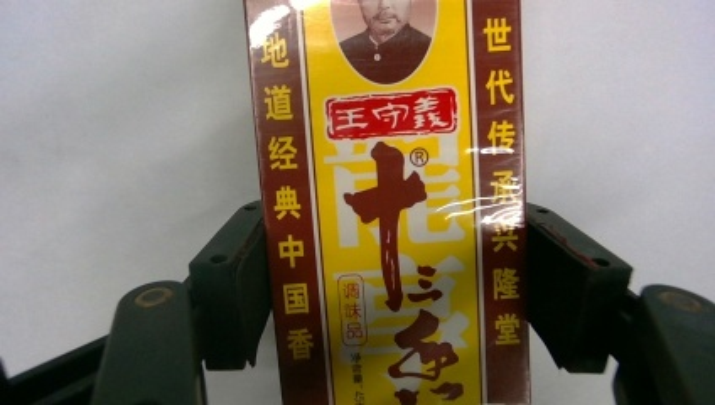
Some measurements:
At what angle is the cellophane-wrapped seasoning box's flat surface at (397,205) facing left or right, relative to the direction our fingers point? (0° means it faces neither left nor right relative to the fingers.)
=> 1° left
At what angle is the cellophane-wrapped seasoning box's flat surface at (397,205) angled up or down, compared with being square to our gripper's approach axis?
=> 12° up
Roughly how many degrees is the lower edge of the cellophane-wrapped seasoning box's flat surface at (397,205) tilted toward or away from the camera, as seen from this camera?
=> 6° away from the camera
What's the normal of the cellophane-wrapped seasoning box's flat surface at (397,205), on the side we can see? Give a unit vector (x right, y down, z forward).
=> x=-0.02, y=0.10, z=-1.00
